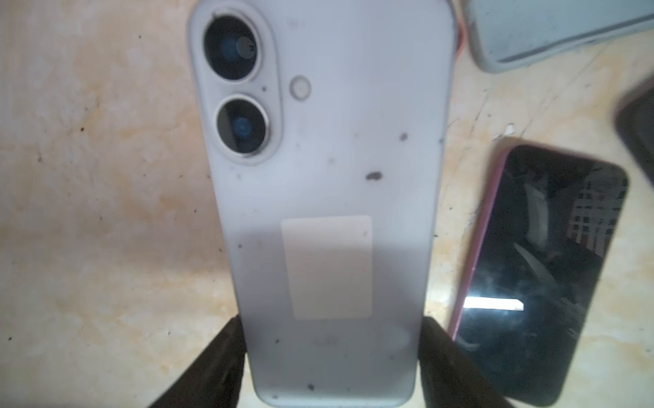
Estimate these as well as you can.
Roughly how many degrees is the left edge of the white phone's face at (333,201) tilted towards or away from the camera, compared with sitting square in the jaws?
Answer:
2 degrees away from the camera
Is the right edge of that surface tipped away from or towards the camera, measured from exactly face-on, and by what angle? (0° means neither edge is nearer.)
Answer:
0 degrees
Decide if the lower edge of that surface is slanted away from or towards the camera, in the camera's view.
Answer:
Away from the camera
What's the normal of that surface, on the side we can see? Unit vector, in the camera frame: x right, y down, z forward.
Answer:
(-0.03, 0.33, -0.94)
